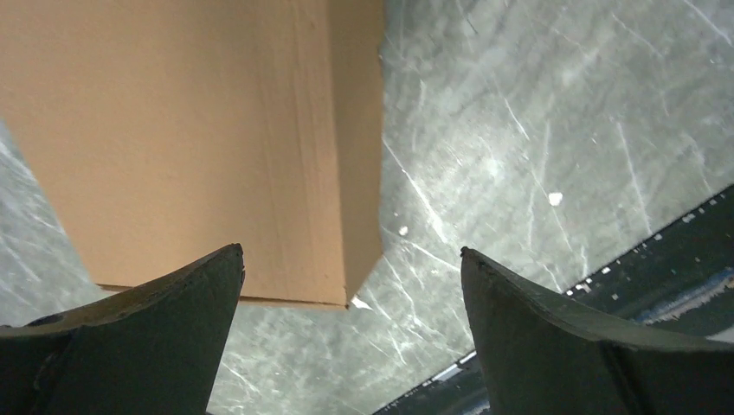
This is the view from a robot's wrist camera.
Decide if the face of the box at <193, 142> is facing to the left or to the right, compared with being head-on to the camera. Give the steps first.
Normal (right, down, forward): x=-0.11, y=0.53, z=-0.84
Result: To the left.
